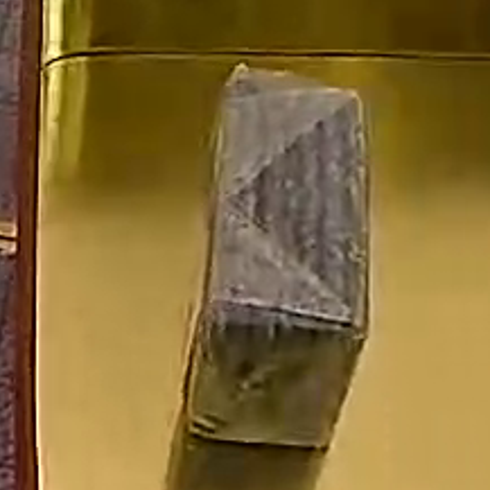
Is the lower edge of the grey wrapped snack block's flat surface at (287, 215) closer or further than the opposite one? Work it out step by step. Normal (right, down, forward): (0.16, -0.67, -0.73)
Result: closer
